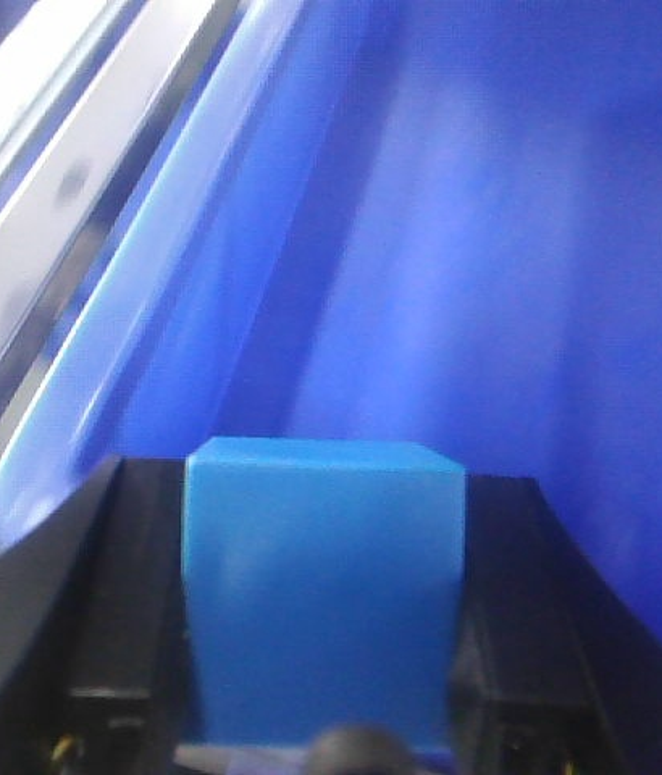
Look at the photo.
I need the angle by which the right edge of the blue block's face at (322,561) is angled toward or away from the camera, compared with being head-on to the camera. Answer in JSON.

{"direction": "away", "degrees": 5}

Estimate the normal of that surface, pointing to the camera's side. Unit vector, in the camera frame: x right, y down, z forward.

x=0.10, y=0.05, z=-0.99

